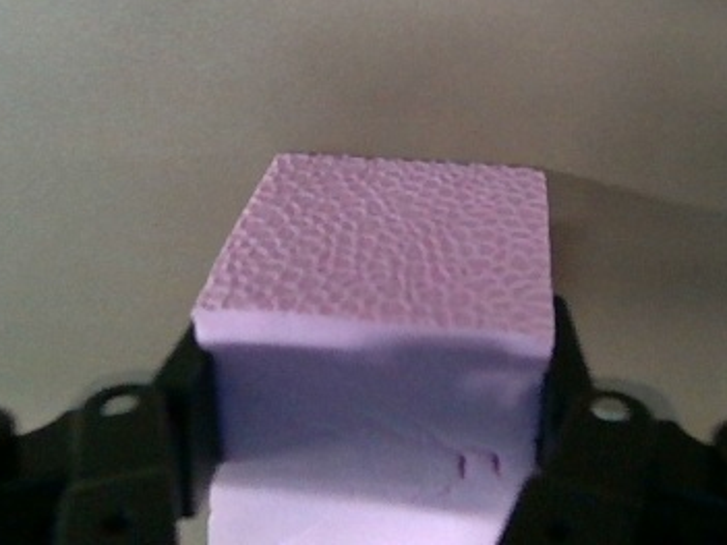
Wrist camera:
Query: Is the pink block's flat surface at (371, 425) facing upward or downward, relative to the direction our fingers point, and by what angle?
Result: 12 degrees downward
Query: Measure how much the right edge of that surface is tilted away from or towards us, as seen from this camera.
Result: 9 degrees towards us
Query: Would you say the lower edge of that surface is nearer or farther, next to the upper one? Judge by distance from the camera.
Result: farther
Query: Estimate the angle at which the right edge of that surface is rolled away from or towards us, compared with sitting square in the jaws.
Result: 3 degrees towards us
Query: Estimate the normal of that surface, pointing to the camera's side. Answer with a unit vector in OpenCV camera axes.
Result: (-0.13, 0.53, -0.84)
